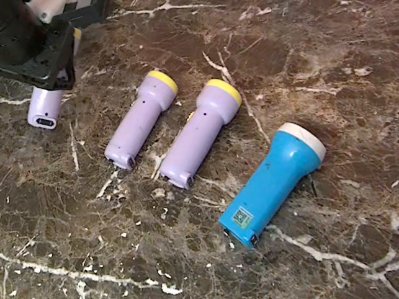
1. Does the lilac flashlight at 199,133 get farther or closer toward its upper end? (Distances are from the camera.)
farther
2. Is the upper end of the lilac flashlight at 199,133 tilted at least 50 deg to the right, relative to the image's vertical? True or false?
false
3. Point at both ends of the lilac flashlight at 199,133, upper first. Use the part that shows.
229,84 and 168,181
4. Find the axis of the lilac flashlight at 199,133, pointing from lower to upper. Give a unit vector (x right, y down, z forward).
[0.53, -0.80, 0.27]
